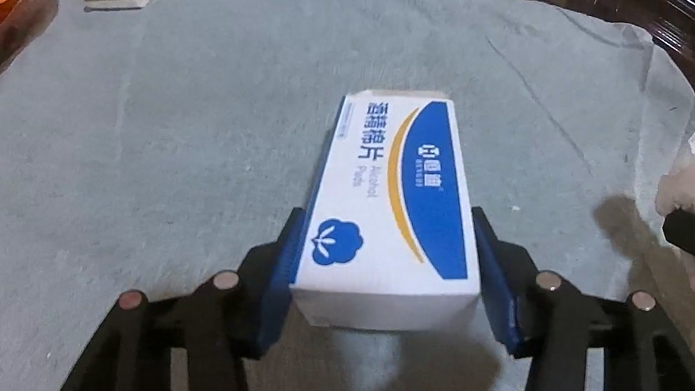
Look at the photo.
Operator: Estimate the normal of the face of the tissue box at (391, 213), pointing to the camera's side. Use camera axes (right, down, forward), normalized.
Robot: [-0.12, -0.70, -0.71]
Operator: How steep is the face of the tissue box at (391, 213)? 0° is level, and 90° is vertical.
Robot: 14 deg
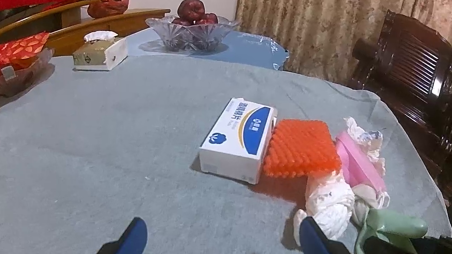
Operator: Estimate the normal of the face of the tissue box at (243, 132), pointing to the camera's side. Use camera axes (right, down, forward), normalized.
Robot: [0.03, -0.83, -0.56]
